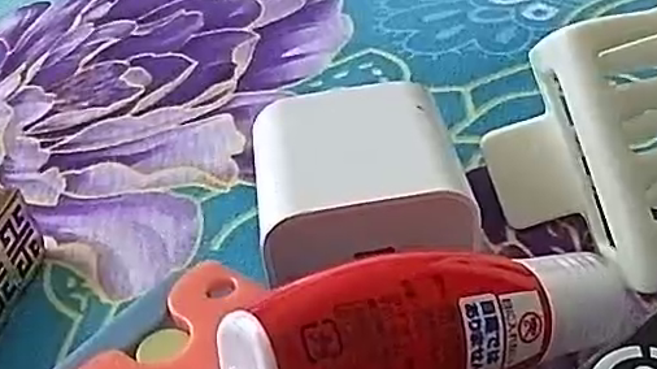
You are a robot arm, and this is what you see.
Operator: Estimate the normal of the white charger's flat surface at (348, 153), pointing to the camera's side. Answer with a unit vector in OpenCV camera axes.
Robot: (-0.13, -0.77, -0.63)
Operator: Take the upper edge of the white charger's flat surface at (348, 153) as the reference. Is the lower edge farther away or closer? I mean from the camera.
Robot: closer
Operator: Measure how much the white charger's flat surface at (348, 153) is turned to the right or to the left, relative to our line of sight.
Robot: to the left by 10 deg
